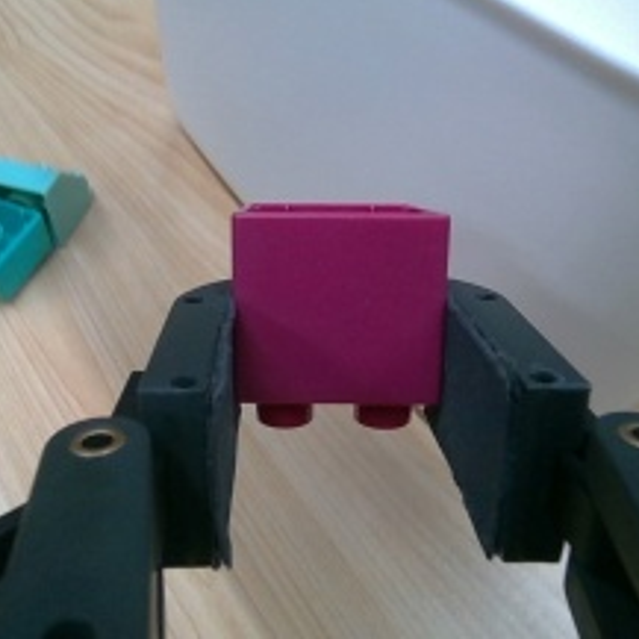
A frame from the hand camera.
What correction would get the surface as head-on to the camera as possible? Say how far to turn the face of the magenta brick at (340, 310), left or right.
Turn it 2 deg left.
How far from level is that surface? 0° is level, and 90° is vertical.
49 deg.
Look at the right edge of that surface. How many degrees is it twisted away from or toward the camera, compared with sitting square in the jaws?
3 deg toward the camera.
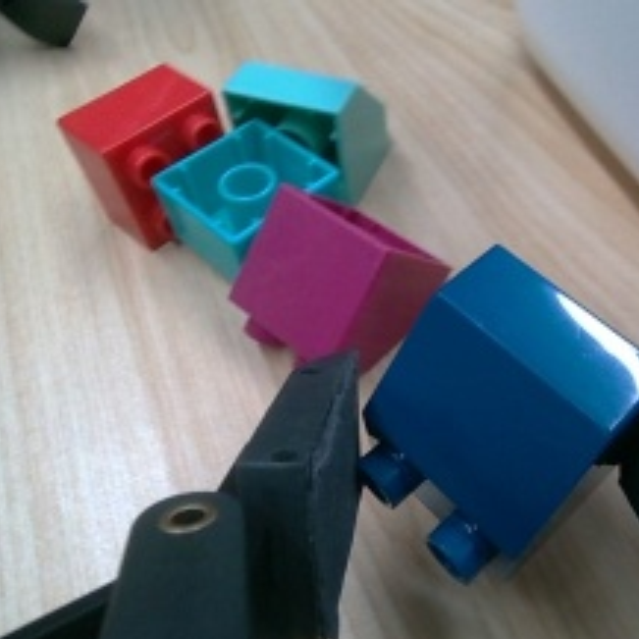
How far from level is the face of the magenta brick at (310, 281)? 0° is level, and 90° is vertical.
43 deg.
